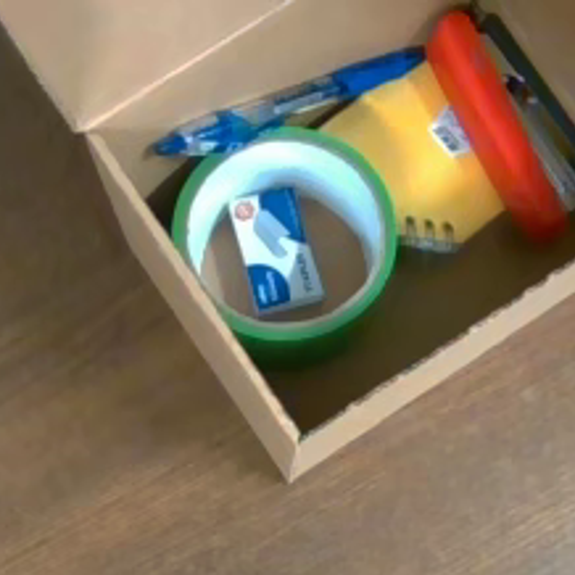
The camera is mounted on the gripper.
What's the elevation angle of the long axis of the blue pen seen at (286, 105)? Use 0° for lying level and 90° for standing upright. 22°
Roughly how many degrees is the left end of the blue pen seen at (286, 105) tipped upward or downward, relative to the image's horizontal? Downward by 21°
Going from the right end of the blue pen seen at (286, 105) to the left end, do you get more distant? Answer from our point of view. No
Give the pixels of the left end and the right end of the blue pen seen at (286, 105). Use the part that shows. (156, 156) and (423, 52)
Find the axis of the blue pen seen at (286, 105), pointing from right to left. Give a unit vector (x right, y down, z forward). (-0.76, 0.38, -0.53)
